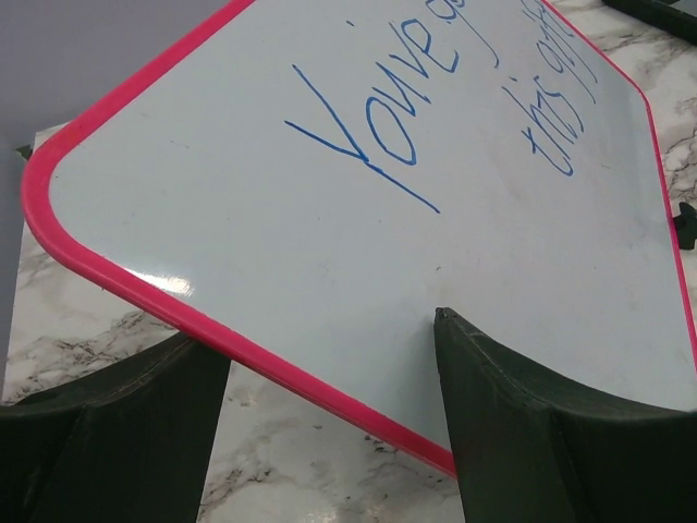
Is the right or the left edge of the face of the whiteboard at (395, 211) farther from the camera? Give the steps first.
Normal (right, down, forward): x=0.51, y=-0.38, z=-0.77
Result: The right edge.

